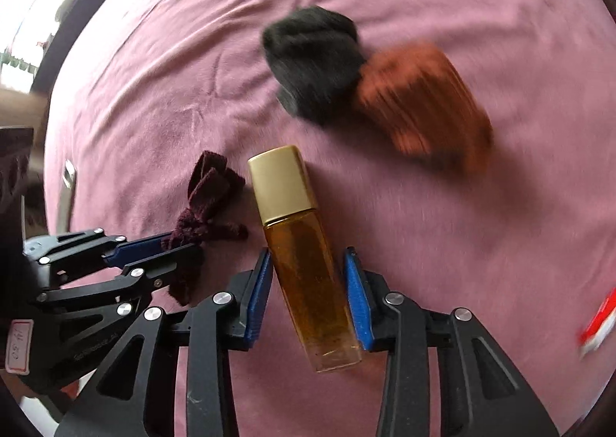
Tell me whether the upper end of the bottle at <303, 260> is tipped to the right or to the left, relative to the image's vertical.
left
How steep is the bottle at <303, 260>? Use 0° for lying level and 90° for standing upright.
4°
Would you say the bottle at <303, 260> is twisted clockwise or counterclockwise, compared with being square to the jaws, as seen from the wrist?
CCW
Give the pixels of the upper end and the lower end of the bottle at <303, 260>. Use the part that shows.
<270, 150> and <340, 368>
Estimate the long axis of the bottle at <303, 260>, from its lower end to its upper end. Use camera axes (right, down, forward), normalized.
[-0.30, -0.94, 0.15]
